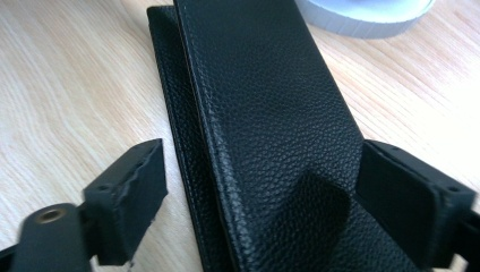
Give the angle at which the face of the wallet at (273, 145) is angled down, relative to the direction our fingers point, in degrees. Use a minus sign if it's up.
-44
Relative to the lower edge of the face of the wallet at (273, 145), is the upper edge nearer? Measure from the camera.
No
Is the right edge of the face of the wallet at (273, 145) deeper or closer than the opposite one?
Deeper
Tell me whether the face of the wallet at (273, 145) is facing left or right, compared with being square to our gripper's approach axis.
Right
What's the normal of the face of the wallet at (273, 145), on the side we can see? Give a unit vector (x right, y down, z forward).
[0.26, -0.42, -0.87]
